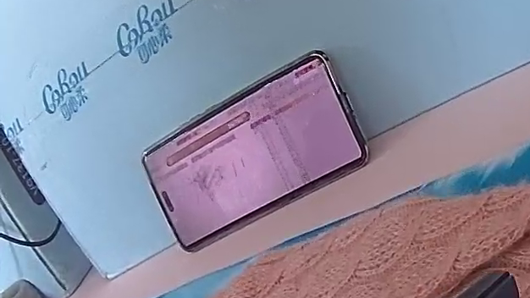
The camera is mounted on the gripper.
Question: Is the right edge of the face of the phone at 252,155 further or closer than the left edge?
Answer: Closer

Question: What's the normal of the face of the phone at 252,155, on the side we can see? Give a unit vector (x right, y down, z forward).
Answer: x=-0.40, y=0.19, z=-0.90

